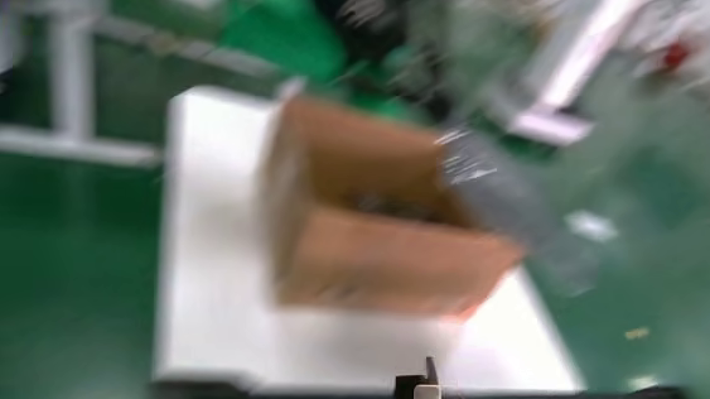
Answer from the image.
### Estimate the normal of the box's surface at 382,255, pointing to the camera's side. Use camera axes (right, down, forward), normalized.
x=0.19, y=0.62, z=-0.76

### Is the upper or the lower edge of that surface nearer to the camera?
the upper edge

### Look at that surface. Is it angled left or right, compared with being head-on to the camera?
right

